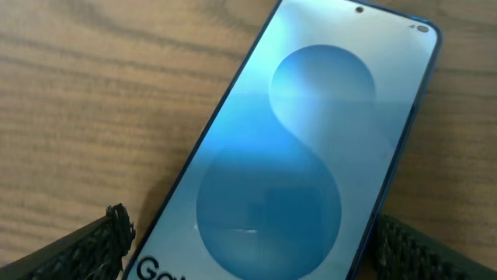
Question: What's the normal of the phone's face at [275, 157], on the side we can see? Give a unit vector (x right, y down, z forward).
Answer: [-0.08, -0.25, -0.97]

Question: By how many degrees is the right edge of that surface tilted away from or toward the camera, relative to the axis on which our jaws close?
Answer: 5° toward the camera

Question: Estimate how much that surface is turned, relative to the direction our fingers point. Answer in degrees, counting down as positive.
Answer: -40

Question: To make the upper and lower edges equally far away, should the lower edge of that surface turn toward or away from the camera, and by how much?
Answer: turn it 10° away from the camera

